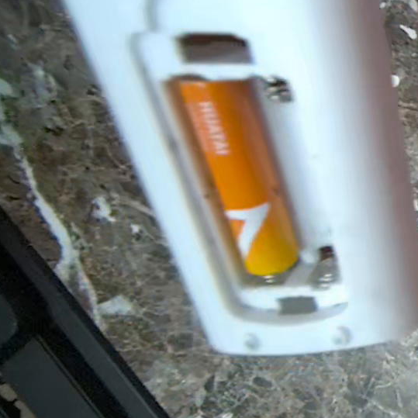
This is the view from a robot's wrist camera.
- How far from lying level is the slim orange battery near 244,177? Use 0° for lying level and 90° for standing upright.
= 31 deg
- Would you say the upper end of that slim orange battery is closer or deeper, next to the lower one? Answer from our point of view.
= closer
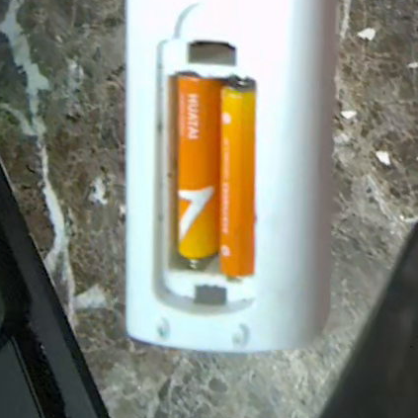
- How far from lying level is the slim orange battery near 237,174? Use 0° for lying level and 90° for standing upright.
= 31 deg
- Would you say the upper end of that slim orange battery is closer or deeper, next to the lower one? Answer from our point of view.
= closer
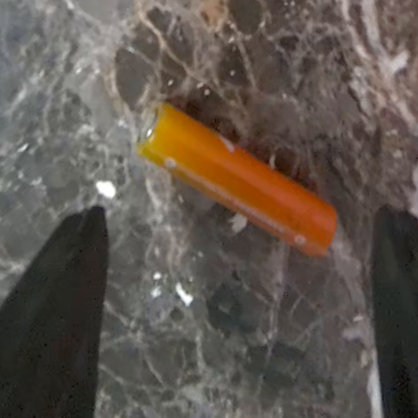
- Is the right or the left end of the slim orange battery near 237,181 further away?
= right
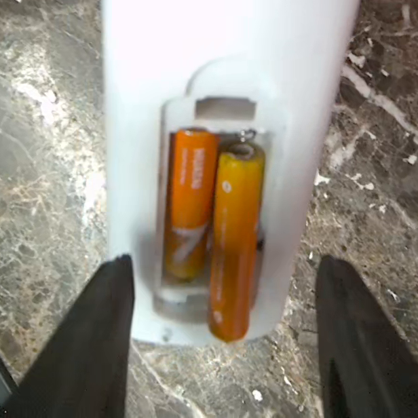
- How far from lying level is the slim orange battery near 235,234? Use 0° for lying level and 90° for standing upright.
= 17 deg
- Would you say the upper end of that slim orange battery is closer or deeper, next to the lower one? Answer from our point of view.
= closer
